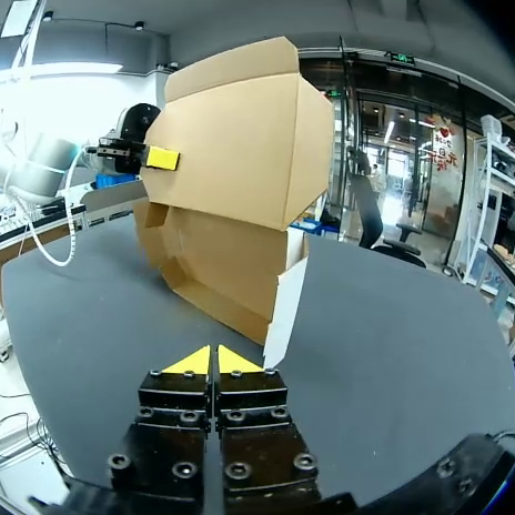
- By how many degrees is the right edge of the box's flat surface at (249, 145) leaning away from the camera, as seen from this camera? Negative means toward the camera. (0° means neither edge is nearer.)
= -38
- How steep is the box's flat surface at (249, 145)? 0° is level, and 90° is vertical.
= 81°.
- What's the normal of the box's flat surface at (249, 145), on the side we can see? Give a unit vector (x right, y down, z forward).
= (-0.57, 0.16, -0.80)
